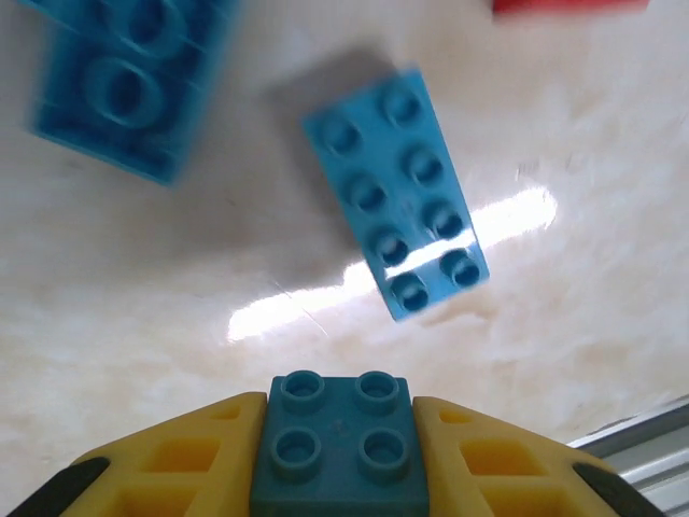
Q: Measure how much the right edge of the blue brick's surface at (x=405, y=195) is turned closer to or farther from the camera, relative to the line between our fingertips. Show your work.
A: Normal (right, down, forward): x=0.12, y=0.36, z=-0.92
Line between the fingertips: x=1.00, y=0.01, z=0.01
Result: farther by 6°
